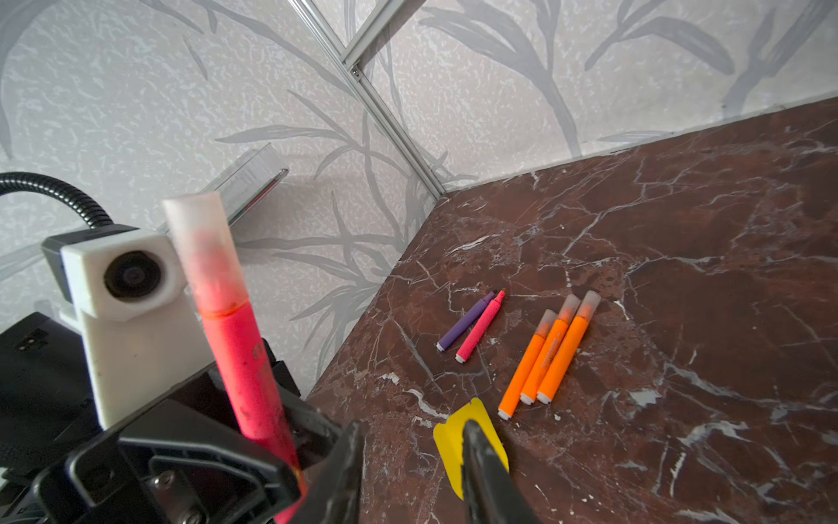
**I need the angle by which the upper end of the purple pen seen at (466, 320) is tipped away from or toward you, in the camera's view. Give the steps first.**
Ends: upper (495, 291); lower (438, 349)
Axis, lower to upper (right, down, forward): x=0.72, y=-0.69, z=0.01
Result: 0 deg.

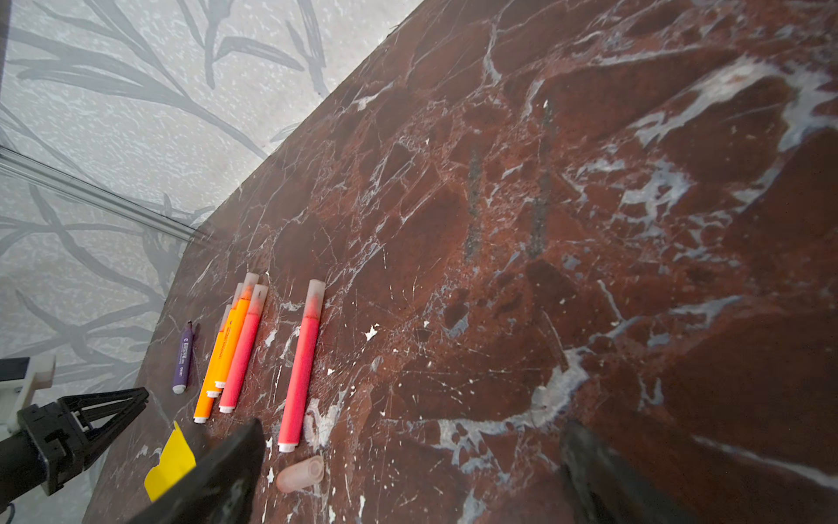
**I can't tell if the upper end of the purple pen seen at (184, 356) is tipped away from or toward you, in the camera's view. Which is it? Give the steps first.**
Ends: upper (189, 321); lower (178, 393)
Axis, lower to upper (right, down, forward): x=-0.40, y=-0.64, z=0.66
Result: Away.

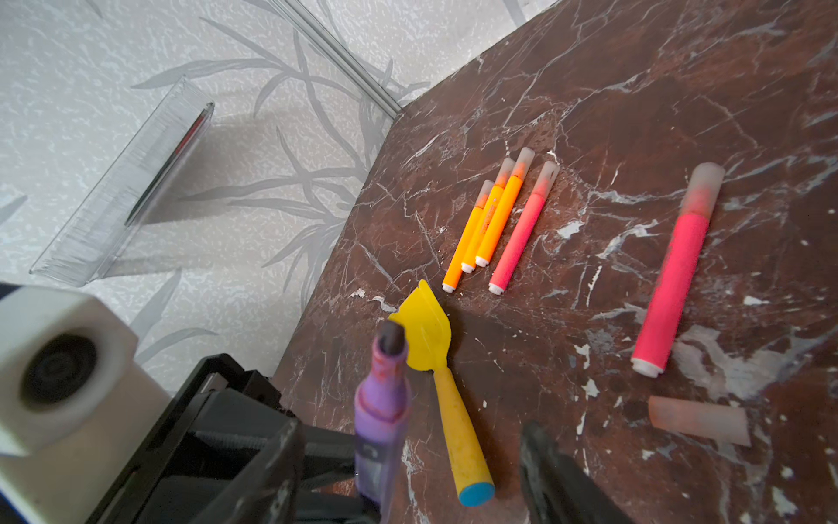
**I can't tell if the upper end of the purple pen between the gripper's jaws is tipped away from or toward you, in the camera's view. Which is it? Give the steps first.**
Ends: upper (394, 320); lower (369, 521)
Axis, lower to upper (right, down, forward): x=0.14, y=-0.88, z=-0.44
Result: Toward.

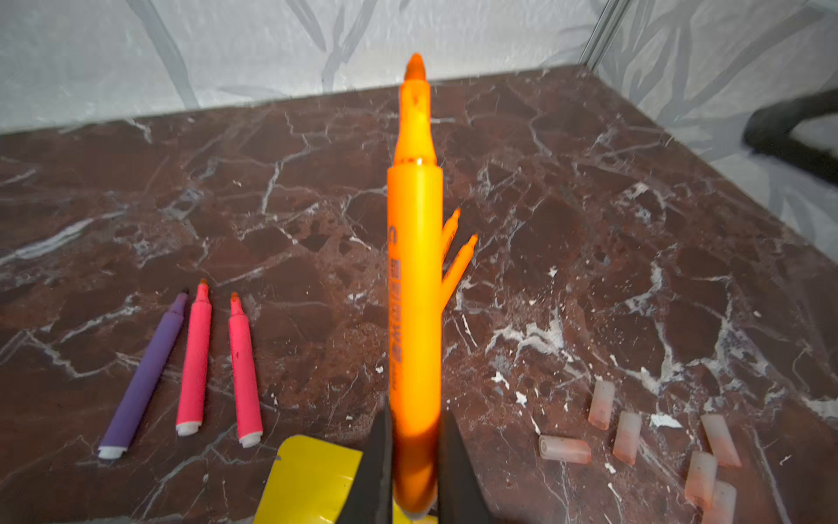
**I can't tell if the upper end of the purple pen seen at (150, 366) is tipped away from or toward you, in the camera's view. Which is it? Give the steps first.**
Ends: upper (185, 292); lower (107, 459)
Axis, lower to upper (right, down, forward): x=0.00, y=-0.83, z=0.56
Result: Away.

